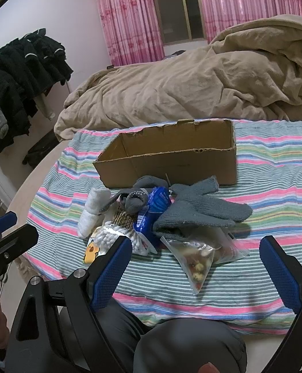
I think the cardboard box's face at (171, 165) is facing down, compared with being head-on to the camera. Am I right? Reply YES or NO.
YES
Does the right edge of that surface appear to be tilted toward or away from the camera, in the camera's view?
Toward.
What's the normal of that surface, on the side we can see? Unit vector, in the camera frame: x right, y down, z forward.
(-0.28, 0.70, -0.66)
